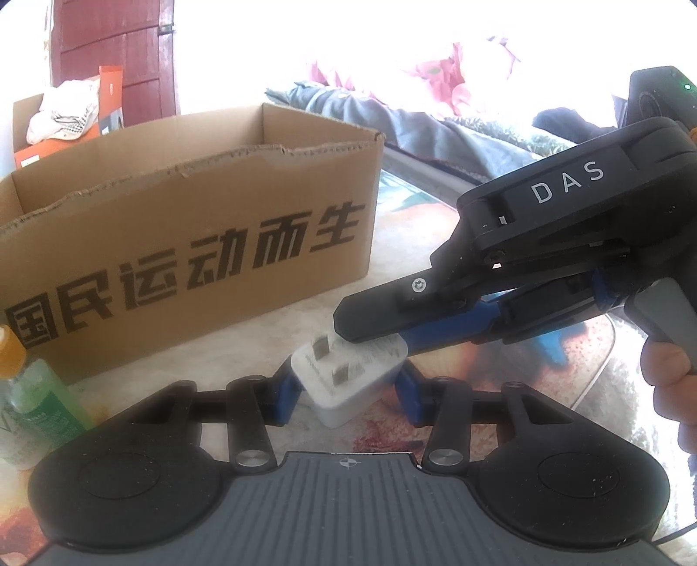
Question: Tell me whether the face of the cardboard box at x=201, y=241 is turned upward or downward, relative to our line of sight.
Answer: Down.

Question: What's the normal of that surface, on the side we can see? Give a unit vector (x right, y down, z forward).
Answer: x=0.55, y=0.57, z=-0.61

